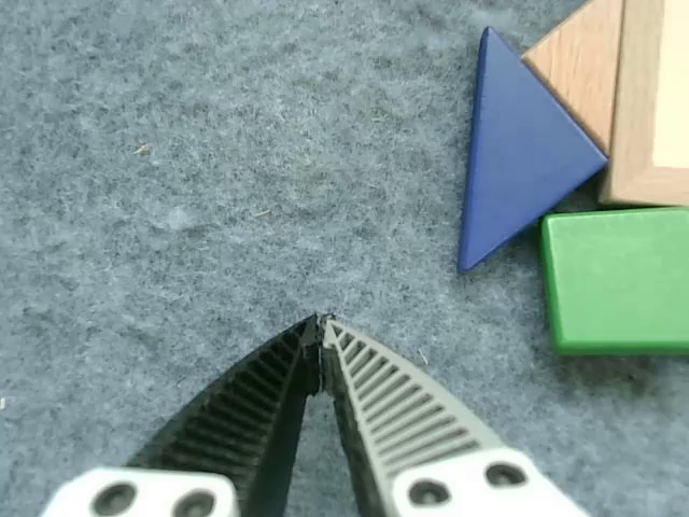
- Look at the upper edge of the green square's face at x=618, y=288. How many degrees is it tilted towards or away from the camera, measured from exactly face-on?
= away from the camera by 7°
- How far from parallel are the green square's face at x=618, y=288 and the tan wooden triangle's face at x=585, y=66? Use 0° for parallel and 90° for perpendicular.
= 14°
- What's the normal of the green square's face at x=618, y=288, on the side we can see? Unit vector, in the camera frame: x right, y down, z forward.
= x=-0.32, y=-0.18, z=-0.93
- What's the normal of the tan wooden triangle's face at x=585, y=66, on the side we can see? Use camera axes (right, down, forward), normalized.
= x=-0.10, y=-0.07, z=-0.99
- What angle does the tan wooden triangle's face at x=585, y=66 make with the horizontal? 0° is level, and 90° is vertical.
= 1°
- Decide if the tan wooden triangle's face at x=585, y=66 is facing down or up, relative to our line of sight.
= up
